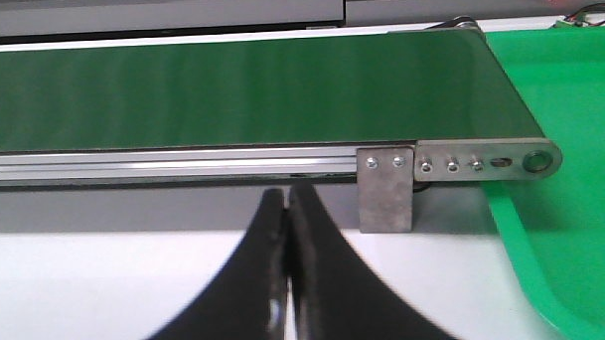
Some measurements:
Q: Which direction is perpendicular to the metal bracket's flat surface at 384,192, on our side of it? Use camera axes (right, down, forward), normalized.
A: (-0.09, 0.64, -0.76)
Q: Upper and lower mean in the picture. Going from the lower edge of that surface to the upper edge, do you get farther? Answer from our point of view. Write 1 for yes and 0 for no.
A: 0
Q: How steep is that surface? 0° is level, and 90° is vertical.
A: 87 deg
